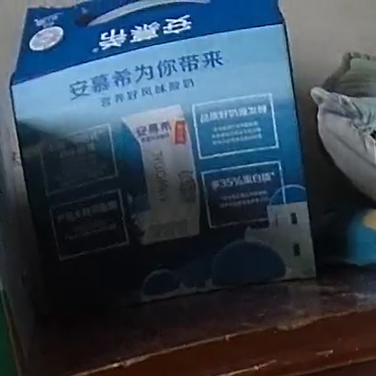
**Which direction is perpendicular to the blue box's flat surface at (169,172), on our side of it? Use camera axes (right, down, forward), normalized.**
x=-0.15, y=-0.04, z=-0.99

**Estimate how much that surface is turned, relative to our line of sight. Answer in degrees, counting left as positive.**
10

